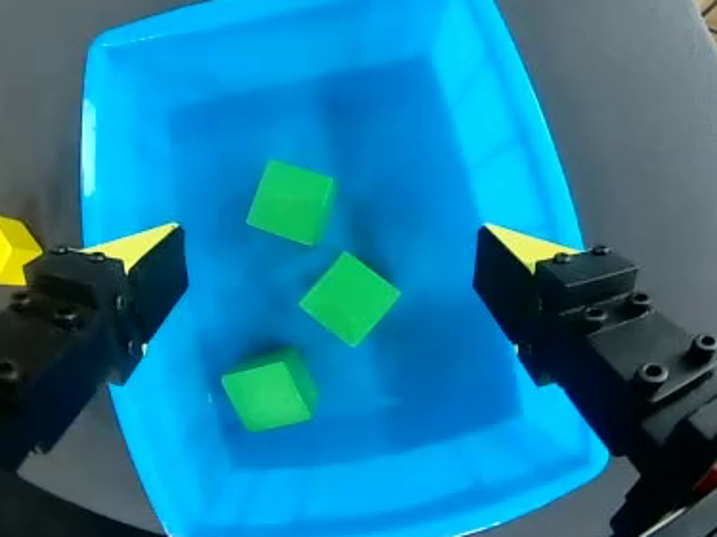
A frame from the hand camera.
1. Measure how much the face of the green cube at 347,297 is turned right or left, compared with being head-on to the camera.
0°
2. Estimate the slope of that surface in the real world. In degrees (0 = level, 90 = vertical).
1°
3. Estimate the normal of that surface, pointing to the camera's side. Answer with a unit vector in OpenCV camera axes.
(0.02, 0.03, -1.00)
